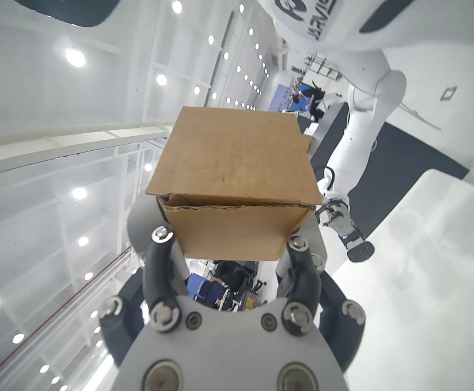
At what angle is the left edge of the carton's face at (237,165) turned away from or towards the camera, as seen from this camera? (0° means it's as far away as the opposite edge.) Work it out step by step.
Normal (right, down, forward): [0.06, -0.58, -0.81]
Result: Towards the camera by 5°.

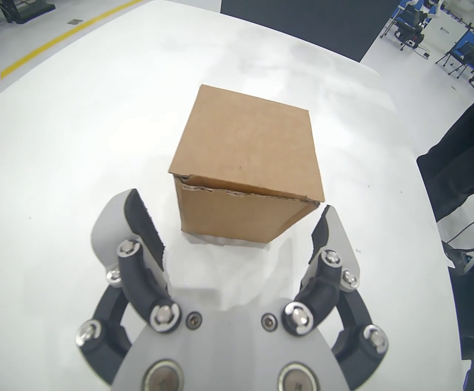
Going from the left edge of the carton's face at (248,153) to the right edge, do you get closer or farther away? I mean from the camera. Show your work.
Normal (right, down, forward): [0.14, -0.51, -0.85]
Result: Farther away.

